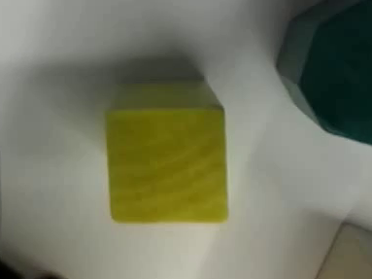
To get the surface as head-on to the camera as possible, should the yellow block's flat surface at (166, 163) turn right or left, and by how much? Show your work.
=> Normal (right, down, forward): [-0.03, 0.14, -0.99]
Result: Turn it right by 3 deg.
